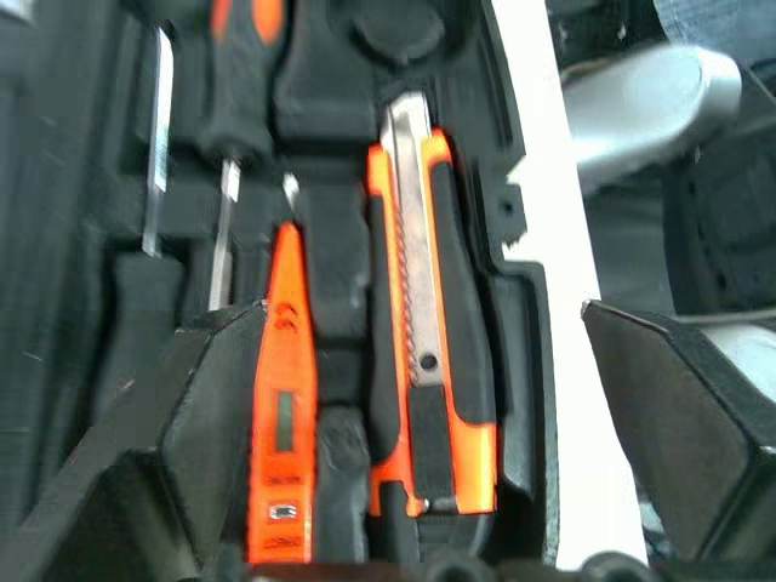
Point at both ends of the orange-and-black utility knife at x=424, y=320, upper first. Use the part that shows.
x=400, y=94 and x=448, y=558
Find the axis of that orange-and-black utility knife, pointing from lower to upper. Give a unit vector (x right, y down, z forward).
[-0.08, -0.95, 0.31]
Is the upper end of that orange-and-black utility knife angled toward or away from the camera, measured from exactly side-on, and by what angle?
18 degrees away
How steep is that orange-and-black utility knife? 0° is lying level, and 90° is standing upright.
1 degree
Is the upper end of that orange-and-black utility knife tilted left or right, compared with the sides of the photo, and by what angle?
6 degrees left
